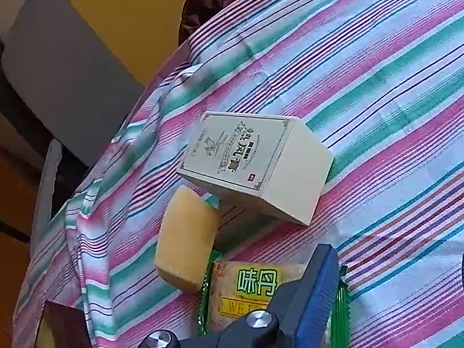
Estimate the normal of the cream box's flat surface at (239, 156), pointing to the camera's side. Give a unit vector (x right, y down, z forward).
[-0.67, -0.40, -0.62]
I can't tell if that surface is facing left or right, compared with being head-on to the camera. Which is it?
Left.
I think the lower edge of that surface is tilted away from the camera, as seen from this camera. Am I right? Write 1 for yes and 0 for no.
0
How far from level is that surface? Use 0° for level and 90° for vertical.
1 deg.
